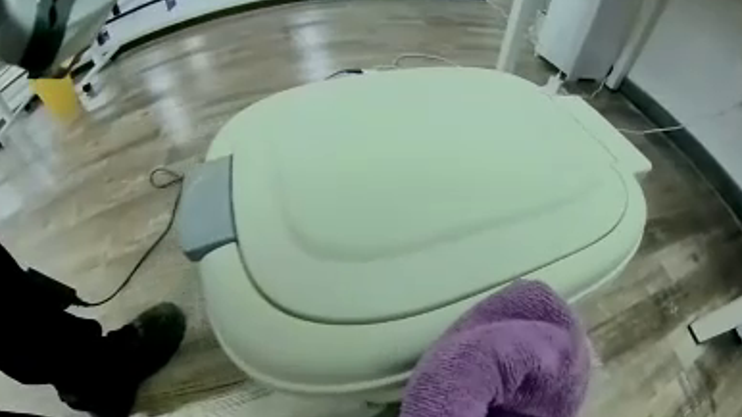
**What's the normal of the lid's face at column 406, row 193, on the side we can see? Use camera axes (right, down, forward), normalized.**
x=-0.04, y=-0.64, z=-0.76

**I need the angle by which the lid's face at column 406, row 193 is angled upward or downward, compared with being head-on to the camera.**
43° up

